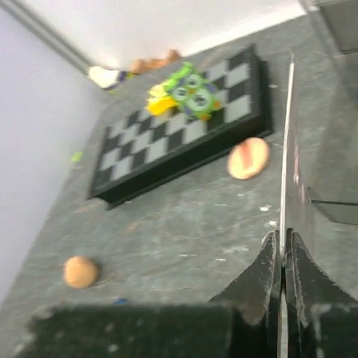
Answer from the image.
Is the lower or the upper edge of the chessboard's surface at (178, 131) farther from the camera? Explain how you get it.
Normal (right, down, forward): [-0.67, -0.49, -0.56]
Result: upper

